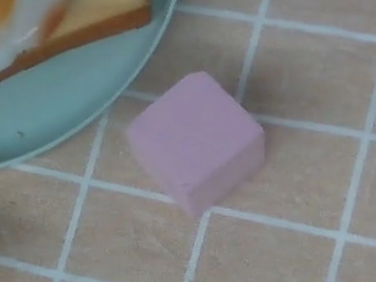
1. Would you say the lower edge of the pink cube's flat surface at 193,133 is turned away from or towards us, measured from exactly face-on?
Towards.
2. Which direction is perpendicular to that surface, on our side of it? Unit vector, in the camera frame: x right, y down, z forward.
[-0.10, -0.36, -0.93]
